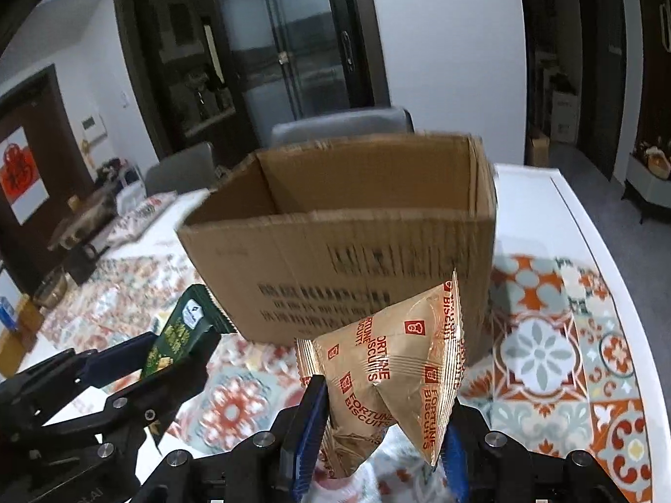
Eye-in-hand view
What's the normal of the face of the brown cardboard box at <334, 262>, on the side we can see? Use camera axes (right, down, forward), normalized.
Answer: [-0.30, 0.64, -0.71]
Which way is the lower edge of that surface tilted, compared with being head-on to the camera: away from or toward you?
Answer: away from me
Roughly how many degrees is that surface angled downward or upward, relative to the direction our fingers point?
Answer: downward by 35°
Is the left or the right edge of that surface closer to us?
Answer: the right edge
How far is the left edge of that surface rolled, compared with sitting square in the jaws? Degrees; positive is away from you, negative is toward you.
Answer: 12
